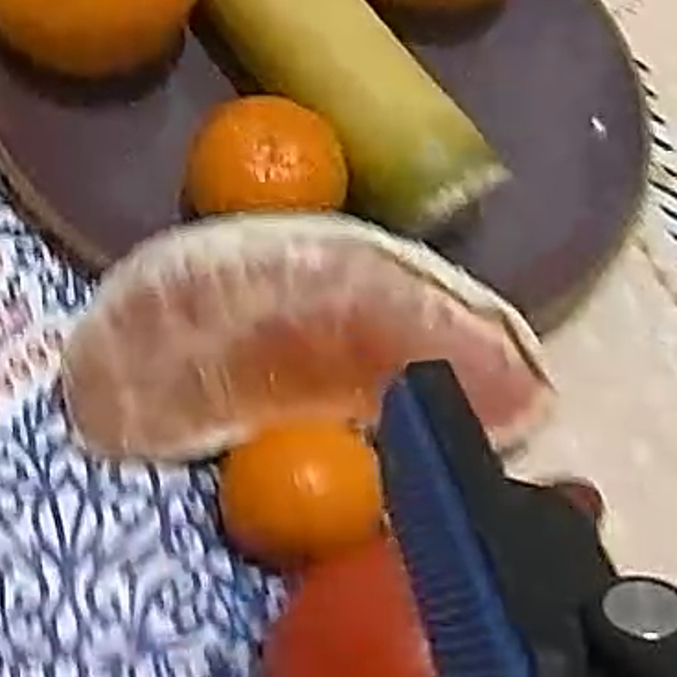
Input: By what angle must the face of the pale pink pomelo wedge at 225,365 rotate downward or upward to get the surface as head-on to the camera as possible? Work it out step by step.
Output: Normal (right, down, forward): [0.21, 0.30, -0.93]
Result: turn it 19 degrees up
